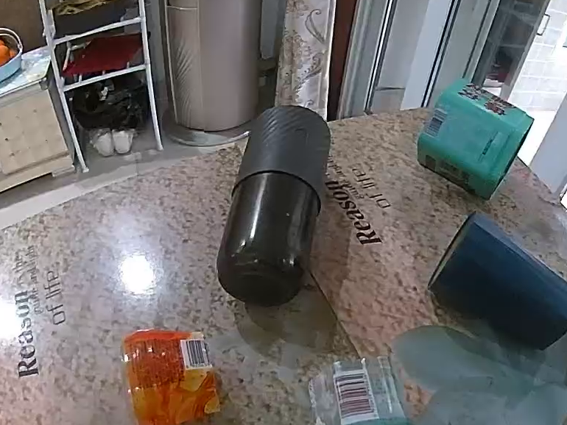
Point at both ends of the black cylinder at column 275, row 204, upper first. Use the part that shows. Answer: column 296, row 106 and column 257, row 304
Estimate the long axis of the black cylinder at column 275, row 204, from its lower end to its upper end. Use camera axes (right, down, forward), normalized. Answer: (0.14, -0.82, 0.56)
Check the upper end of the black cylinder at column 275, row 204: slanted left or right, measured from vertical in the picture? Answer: right
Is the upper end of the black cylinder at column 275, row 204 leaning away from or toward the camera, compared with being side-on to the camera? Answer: away
